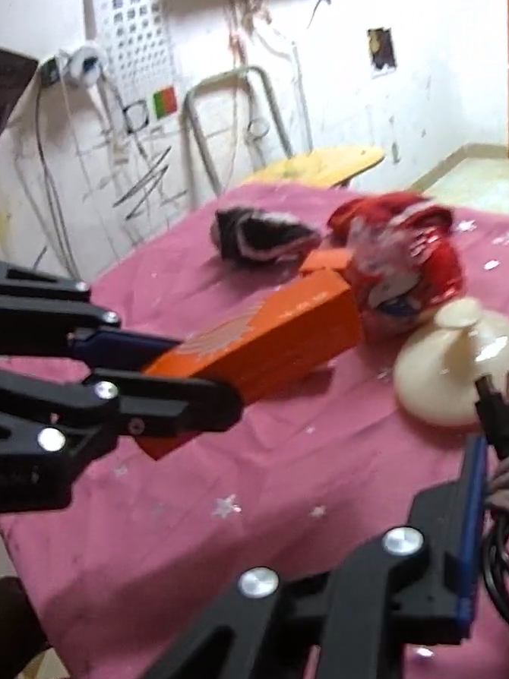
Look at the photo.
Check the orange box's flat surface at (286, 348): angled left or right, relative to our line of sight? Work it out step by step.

Normal (right, down, forward): [0.14, 0.40, -0.90]
Result: Right.

